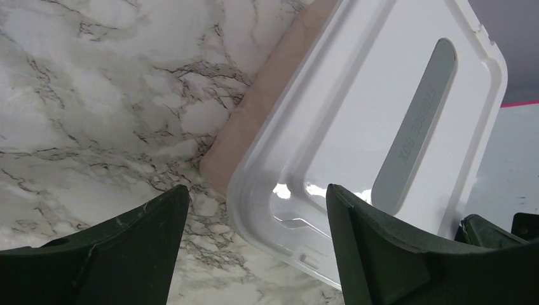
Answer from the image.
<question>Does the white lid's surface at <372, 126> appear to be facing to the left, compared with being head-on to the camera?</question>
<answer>No.</answer>
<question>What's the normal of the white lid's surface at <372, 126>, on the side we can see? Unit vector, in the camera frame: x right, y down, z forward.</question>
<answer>x=0.45, y=0.02, z=-0.89</answer>
